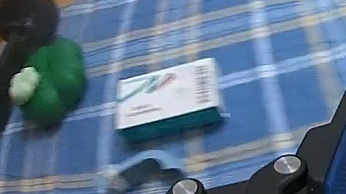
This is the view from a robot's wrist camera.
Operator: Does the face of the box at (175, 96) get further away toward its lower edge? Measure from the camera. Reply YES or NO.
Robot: NO
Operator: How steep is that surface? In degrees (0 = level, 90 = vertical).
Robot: 1°
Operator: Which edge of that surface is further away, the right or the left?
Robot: left
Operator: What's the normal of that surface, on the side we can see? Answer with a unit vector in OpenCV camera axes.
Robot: [-0.39, -0.58, -0.72]
